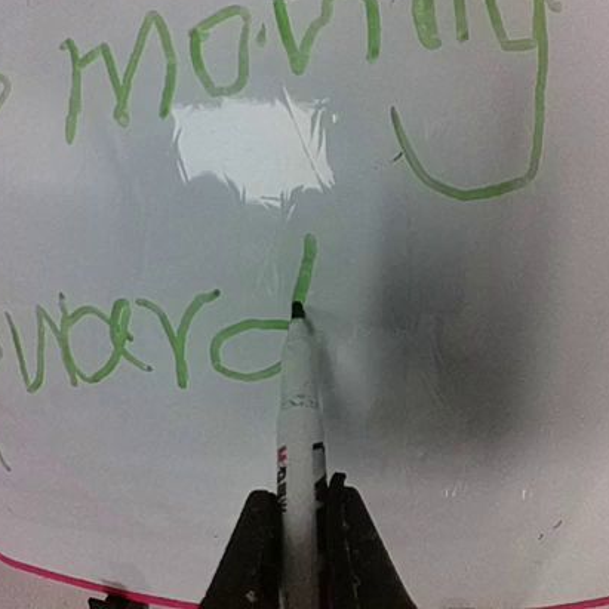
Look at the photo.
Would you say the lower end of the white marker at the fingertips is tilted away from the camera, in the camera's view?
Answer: Nope
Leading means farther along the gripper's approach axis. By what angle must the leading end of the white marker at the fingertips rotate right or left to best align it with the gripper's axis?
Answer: 0 degrees
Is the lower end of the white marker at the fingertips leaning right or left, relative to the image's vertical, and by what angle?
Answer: 1 degree right
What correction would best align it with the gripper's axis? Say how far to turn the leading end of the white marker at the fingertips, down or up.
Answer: Turn it 2 degrees down
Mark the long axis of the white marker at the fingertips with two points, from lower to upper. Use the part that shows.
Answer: x=302, y=608 and x=300, y=303
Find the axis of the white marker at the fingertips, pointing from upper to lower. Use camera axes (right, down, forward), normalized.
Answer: x=0.01, y=0.56, z=-0.83
